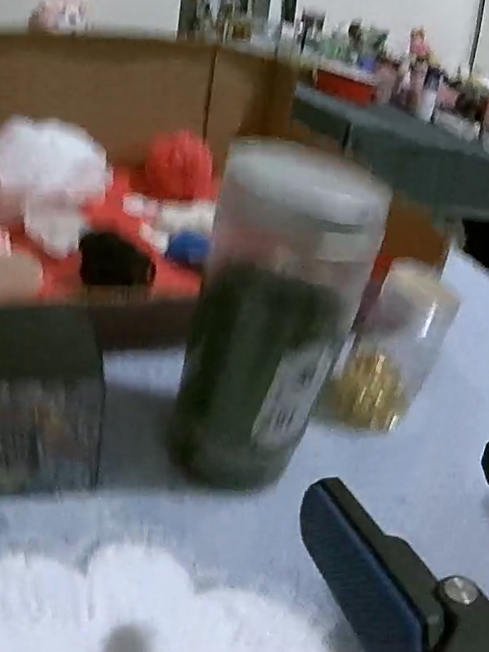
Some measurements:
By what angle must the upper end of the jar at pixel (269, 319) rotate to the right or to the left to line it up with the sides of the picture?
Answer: Turn it 16 deg left.
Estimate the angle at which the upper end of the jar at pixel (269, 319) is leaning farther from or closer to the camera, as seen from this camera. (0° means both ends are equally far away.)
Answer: 32 deg closer.
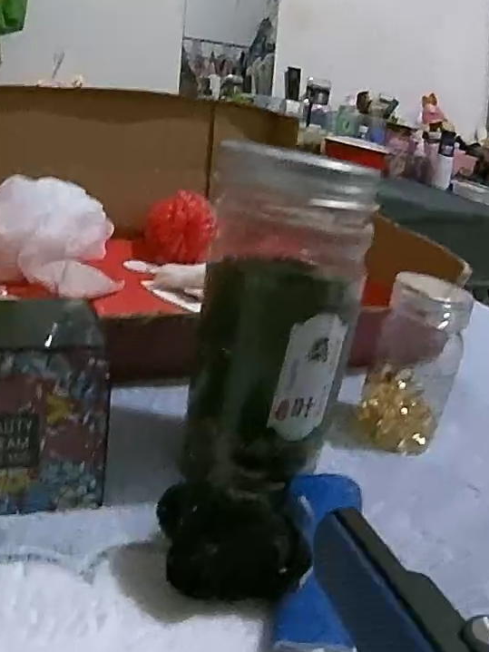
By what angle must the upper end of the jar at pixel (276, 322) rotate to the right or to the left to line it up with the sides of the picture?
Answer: Turn it 9 deg left.
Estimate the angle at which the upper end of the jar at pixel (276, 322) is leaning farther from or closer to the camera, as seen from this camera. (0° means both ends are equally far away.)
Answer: 19 deg closer.
